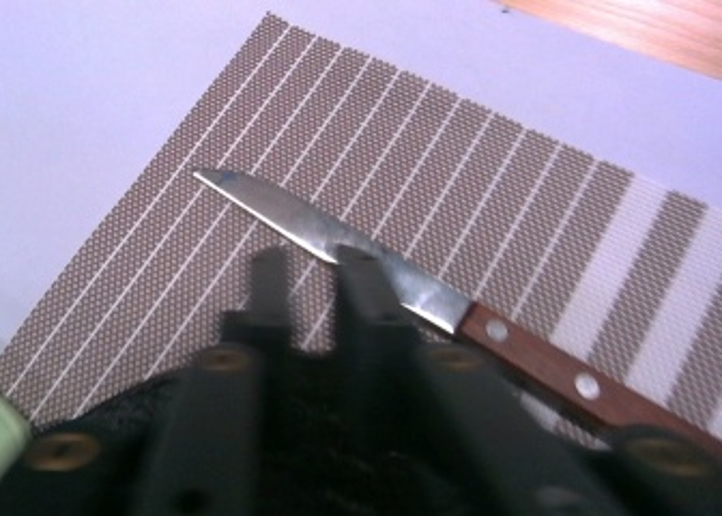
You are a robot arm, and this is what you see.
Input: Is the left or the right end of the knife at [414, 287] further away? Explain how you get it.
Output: Ends: right [715, 465]; left [201, 160]
Axis, left to right (right, down, forward): x=0.83, y=0.51, z=-0.23
Result: the left end
